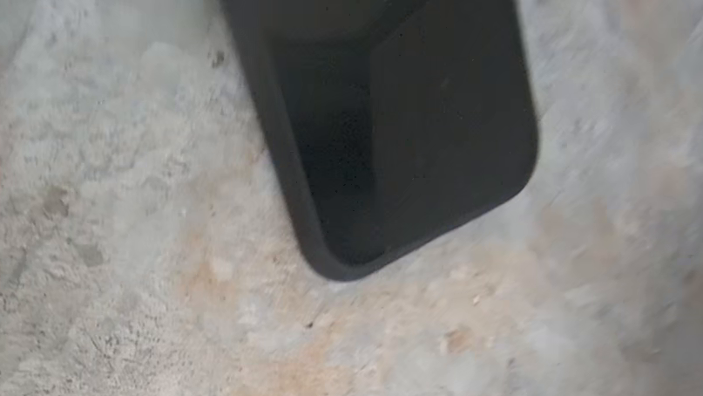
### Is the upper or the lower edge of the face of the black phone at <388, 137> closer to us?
Lower

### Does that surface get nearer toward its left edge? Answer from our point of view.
Yes

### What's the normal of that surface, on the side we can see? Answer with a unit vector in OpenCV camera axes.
(0.52, -0.25, -0.82)

